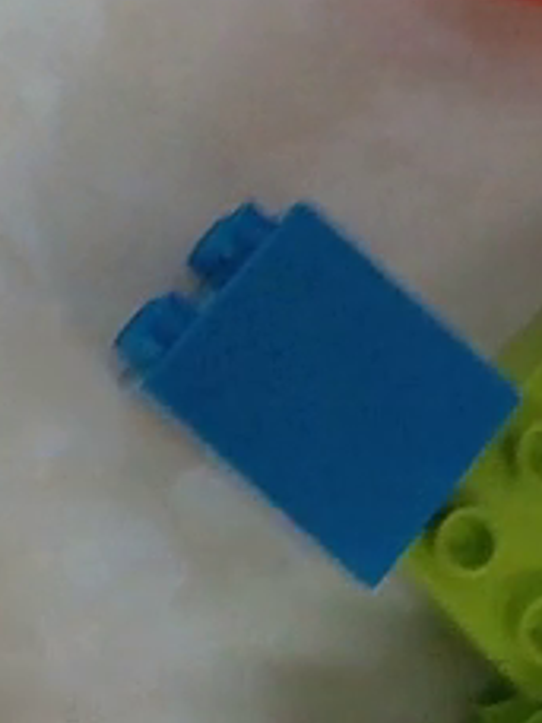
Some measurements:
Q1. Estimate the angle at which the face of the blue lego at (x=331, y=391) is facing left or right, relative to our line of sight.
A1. 12° right.

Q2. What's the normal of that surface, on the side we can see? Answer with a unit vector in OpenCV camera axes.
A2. x=0.17, y=0.04, z=-0.99

